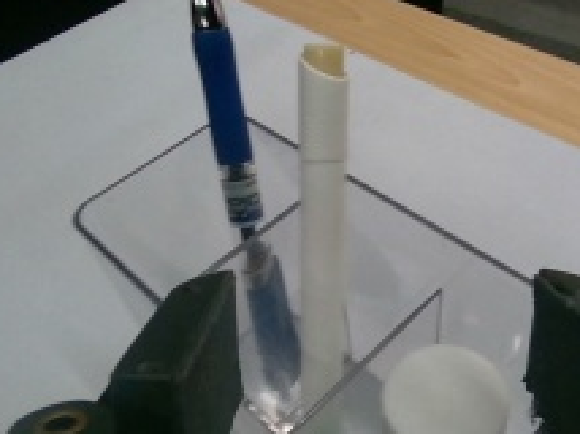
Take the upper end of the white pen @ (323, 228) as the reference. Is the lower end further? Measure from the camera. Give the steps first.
Ends: lower (324, 402); upper (322, 44)
Axis, upper to lower (right, down, forward): [0.03, 0.94, 0.34]
Result: Yes

